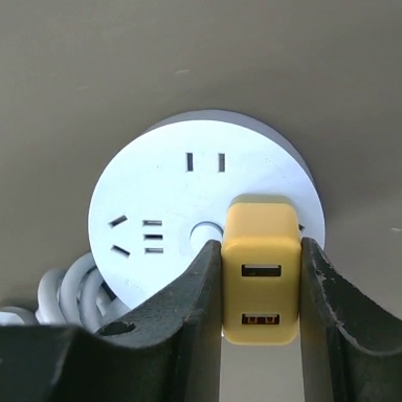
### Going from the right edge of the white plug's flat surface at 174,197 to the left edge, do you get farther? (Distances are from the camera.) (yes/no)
yes

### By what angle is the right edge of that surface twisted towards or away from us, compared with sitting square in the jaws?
2° towards

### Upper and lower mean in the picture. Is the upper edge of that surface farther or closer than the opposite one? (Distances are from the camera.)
closer

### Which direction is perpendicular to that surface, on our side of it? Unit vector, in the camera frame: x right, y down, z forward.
x=-0.20, y=0.33, z=-0.92

